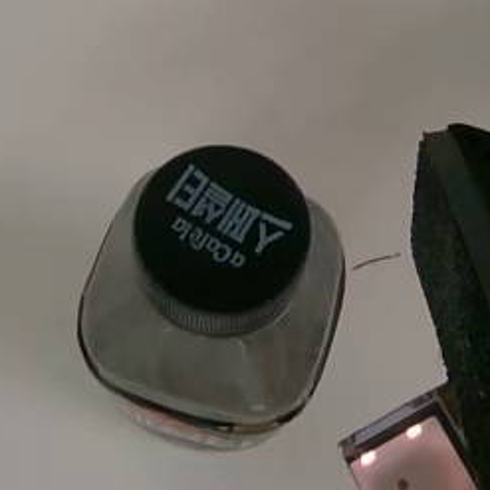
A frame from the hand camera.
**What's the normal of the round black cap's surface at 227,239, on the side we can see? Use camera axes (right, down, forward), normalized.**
x=0.07, y=-0.27, z=-0.96

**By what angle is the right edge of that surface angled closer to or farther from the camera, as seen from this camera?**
3° farther from the camera

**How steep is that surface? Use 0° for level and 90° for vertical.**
2°

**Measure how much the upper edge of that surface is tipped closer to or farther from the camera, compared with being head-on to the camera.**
16° farther from the camera

